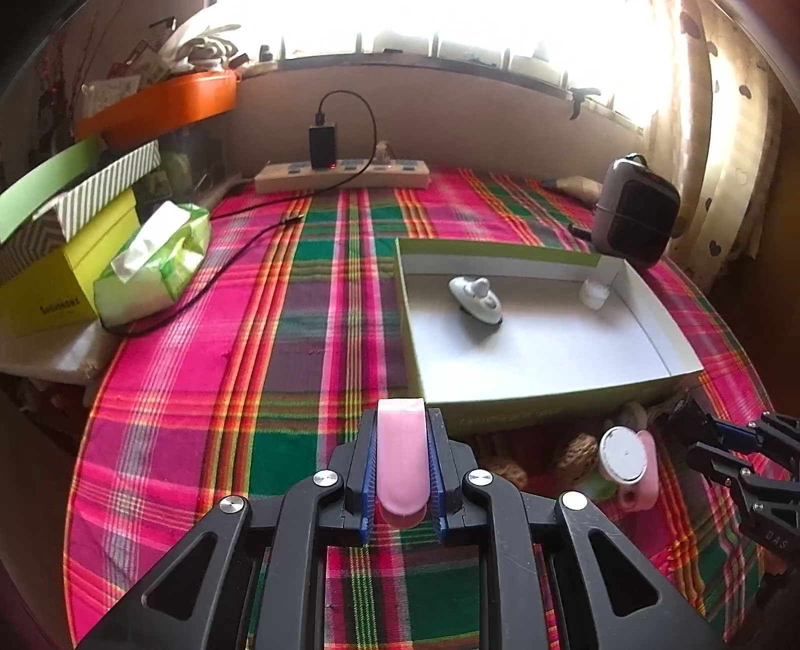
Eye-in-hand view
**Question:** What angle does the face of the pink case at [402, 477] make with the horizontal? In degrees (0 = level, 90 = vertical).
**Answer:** 14°.

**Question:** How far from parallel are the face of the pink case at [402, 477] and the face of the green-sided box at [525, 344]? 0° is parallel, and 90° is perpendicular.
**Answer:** 13°.

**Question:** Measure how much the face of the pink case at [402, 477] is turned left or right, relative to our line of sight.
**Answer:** 7° left.

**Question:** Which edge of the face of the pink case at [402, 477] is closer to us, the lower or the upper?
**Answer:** Lower.

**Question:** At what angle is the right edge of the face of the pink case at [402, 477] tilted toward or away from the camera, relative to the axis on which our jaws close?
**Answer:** 8° toward.

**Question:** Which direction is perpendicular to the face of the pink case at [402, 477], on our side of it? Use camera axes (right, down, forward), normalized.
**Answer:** [-0.13, -0.59, -0.80]

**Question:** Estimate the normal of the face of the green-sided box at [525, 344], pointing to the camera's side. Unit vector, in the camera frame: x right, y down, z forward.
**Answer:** [0.06, -0.69, -0.72]

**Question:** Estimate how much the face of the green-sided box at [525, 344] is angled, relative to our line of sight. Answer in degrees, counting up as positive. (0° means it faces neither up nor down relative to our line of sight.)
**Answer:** 44

